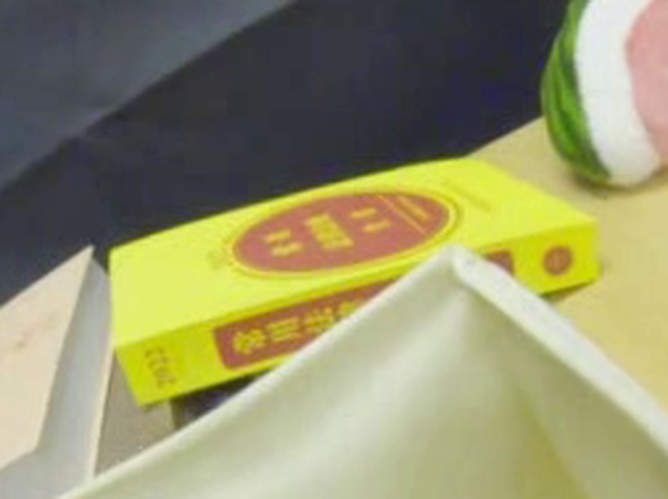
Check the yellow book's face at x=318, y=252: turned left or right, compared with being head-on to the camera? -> Left
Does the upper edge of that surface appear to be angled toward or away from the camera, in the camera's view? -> Away
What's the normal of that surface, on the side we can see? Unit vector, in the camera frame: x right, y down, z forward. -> (-0.20, -0.90, -0.38)
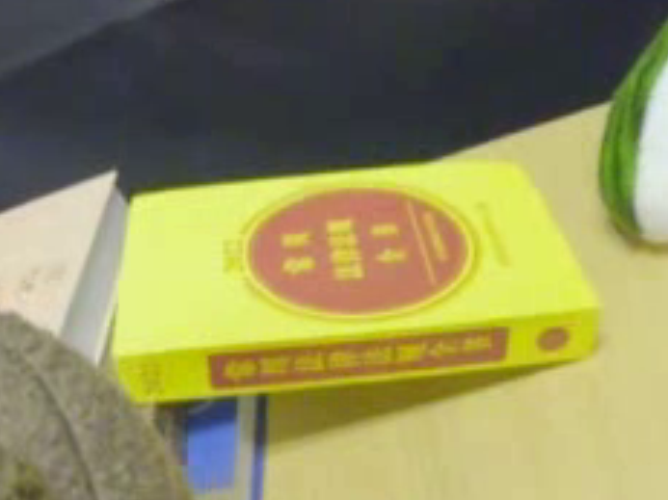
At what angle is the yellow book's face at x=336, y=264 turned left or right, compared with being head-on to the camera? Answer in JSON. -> {"direction": "left", "degrees": 1}
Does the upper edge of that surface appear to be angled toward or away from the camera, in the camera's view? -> Away
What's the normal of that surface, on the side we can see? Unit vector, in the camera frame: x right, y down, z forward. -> (-0.02, -0.78, -0.62)
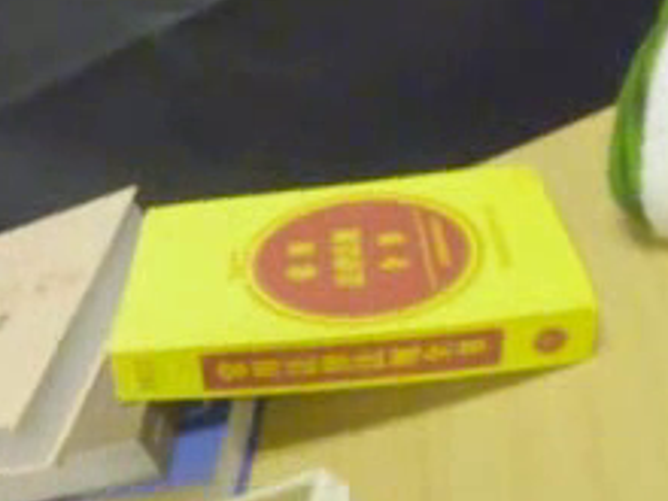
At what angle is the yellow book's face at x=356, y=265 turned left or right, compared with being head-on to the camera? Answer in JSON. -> {"direction": "left", "degrees": 5}
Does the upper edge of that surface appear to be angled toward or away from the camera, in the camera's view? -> Away
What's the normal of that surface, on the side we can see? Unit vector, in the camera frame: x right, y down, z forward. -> (-0.07, -0.80, -0.59)
